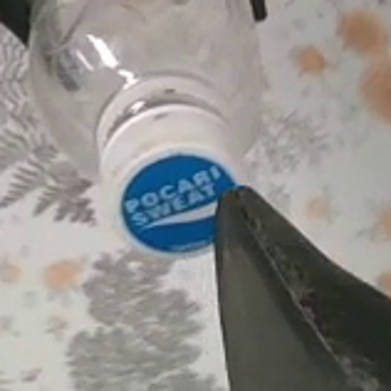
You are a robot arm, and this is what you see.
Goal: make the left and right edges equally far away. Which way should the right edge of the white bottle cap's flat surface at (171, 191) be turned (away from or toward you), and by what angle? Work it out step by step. Normal (right, down, forward): (0.13, 0.49, -0.86)
Result: Turn it toward me by 7°.
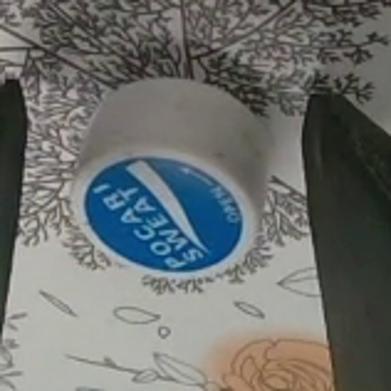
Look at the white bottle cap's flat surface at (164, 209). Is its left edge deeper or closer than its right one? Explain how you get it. Normal (right, down, forward): (-0.16, 0.69, -0.71)
Result: Deeper.
